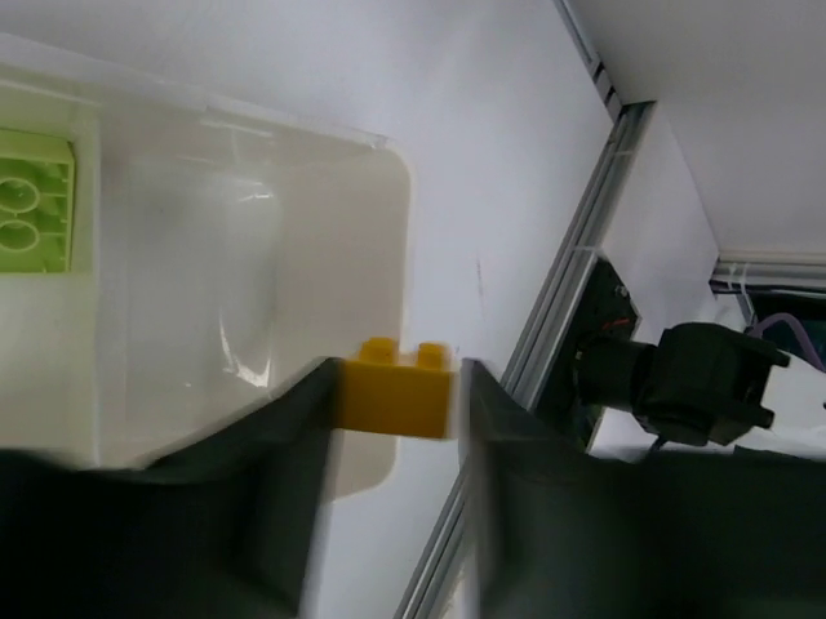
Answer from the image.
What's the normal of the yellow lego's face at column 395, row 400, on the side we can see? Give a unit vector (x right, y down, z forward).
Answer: (-0.12, 0.00, -0.99)
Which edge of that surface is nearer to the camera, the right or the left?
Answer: Right
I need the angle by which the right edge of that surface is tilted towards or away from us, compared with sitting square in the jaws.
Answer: 6° towards
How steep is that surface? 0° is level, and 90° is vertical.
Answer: 49°
